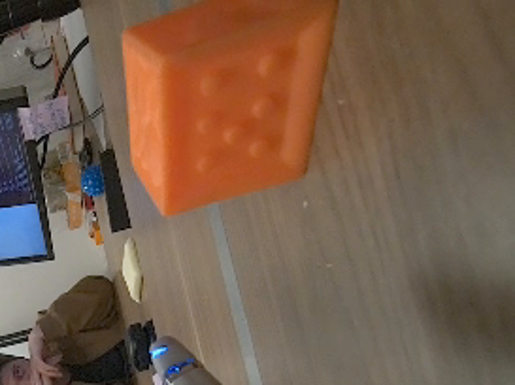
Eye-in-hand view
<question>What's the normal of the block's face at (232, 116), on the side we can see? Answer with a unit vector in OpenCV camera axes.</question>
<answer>(0.45, 0.38, -0.80)</answer>
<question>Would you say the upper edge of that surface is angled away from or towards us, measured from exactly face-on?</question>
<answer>towards</answer>
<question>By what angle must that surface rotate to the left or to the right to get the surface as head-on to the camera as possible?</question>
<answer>turn it left by 26°</answer>
